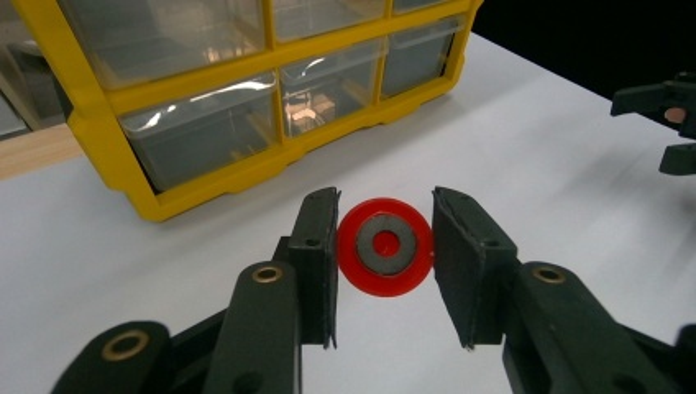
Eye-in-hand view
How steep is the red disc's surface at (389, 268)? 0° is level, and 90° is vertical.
36°.

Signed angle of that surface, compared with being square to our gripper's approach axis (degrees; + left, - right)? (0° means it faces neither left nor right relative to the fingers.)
1

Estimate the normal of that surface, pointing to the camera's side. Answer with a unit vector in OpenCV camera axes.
(-0.02, -0.09, -1.00)

